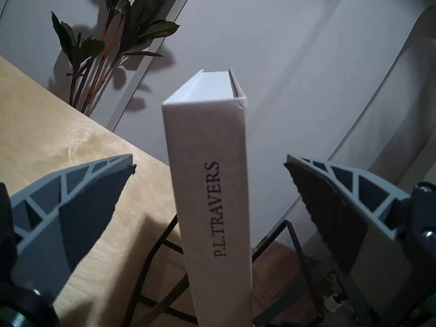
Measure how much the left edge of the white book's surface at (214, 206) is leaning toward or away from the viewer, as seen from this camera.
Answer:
away by 4 deg
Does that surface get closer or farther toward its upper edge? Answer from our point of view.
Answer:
closer
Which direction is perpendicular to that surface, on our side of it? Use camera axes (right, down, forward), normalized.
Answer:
(-0.04, 0.46, -0.89)
